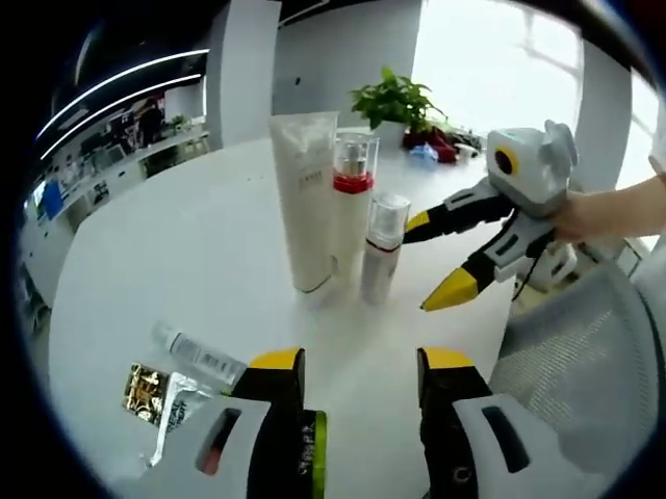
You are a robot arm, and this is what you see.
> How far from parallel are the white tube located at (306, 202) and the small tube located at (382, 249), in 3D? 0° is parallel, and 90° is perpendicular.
3 deg.
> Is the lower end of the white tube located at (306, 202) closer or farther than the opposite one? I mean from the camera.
Farther.
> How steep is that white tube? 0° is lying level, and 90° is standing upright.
88 deg.
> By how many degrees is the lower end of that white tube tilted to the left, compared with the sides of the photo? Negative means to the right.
-3
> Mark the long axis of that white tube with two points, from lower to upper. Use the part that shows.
(313, 292) and (303, 113)
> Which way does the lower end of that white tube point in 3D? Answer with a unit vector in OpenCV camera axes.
(0.01, 0.79, 0.61)
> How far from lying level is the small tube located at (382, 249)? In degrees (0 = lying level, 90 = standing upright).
86 deg.
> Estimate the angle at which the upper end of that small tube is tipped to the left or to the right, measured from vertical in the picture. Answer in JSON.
{"direction": "right", "degrees": 10}
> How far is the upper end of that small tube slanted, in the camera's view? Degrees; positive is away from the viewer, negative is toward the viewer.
-36
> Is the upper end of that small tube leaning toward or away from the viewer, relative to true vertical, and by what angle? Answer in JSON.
{"direction": "away", "degrees": 4}
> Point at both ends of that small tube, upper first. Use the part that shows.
(391, 194) and (371, 304)
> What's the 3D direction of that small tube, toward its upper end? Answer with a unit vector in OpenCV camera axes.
(0.02, -0.82, -0.57)
